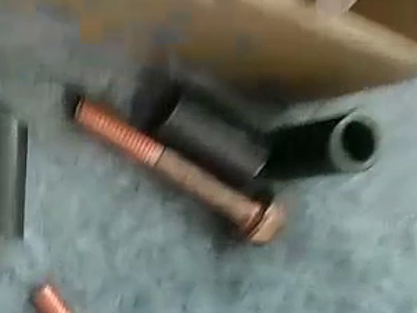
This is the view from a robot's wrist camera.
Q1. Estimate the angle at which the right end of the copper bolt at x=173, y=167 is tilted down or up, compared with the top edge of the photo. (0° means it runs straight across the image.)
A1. 32° down.

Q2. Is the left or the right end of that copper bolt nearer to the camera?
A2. The left end.

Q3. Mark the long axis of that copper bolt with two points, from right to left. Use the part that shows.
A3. x=277, y=232 and x=72, y=103

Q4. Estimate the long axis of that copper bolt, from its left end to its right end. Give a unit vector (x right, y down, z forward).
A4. (0.81, 0.54, 0.21)

